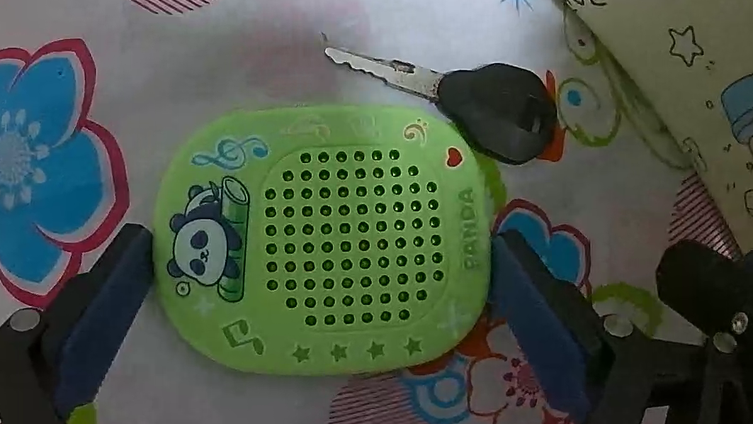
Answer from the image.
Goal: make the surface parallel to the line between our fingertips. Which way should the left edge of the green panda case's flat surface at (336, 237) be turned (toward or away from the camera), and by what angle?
0°

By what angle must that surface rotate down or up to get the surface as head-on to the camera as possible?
turn it 4° down

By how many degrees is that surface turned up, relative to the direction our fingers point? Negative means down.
36

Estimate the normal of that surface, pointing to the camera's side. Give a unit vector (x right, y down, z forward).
(0.13, -0.13, -0.98)

